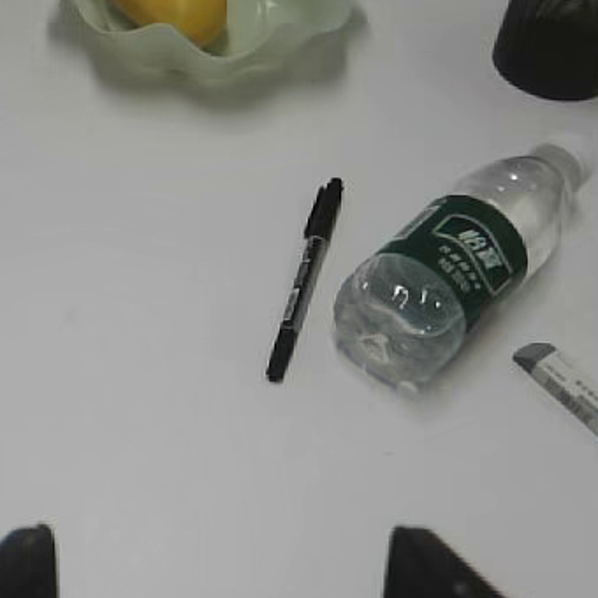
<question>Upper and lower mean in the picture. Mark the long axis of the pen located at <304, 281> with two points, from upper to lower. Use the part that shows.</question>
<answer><335, 178> and <274, 382></answer>
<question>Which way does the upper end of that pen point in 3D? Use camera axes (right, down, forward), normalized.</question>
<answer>[0.22, -0.74, 0.63]</answer>
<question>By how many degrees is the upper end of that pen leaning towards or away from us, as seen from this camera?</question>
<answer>41° away from us</answer>
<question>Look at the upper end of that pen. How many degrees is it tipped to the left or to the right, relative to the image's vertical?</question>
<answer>17° to the right</answer>
